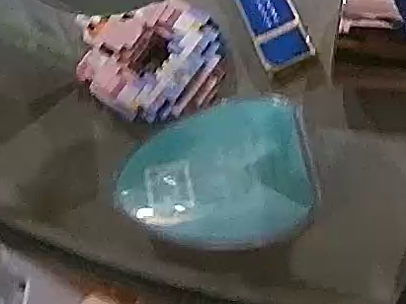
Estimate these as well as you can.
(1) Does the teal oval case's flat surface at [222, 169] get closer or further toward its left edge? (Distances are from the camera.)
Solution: further
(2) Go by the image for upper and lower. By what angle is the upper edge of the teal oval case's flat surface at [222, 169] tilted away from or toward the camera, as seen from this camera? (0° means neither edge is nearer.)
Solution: 1 deg away from the camera
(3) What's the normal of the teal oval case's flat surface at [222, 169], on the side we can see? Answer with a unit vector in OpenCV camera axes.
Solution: x=-0.35, y=-0.05, z=-0.94
